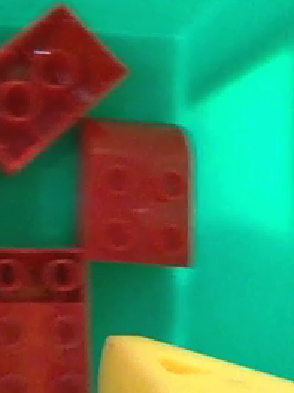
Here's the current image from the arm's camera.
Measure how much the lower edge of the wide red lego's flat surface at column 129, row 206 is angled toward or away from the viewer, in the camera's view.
toward by 8°
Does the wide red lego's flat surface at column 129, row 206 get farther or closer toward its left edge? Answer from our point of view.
closer
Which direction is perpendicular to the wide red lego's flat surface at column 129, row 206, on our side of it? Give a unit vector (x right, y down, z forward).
(0.23, -0.16, -0.96)
